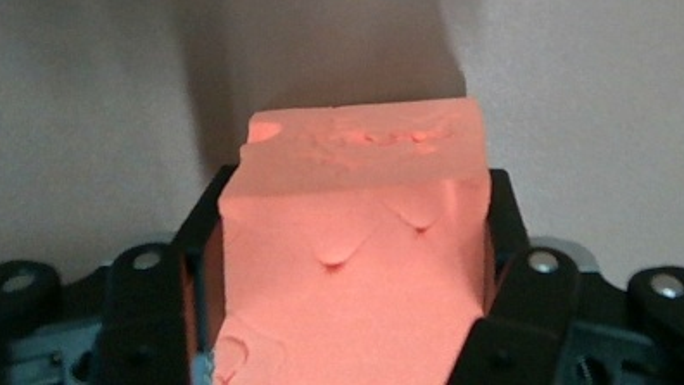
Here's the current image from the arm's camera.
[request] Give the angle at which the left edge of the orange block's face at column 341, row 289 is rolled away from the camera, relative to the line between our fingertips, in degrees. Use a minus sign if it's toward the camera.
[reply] -3
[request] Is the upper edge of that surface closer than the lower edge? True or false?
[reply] True.
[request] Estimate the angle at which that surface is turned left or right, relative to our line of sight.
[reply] Left by 3°.
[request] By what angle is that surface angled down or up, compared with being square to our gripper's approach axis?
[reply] Down by 1°.
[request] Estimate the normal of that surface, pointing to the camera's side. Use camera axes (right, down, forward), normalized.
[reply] (-0.04, 0.40, -0.92)
